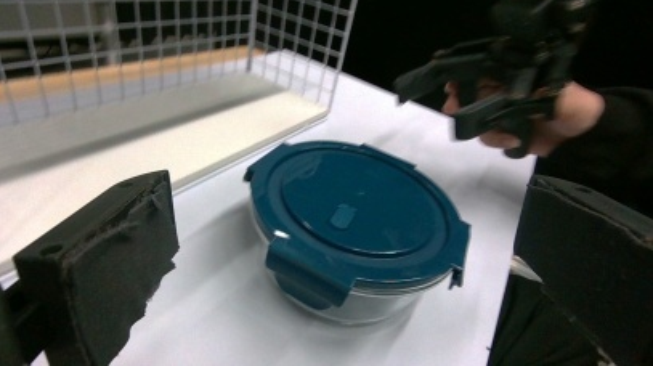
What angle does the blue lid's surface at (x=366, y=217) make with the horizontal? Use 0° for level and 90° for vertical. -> 2 deg
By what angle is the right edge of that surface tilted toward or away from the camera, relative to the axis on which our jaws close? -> 11 deg away from the camera
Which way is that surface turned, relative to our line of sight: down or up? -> up
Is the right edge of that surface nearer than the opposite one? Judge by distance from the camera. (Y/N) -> N
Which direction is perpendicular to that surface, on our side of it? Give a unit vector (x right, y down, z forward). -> (0.22, -0.79, -0.57)
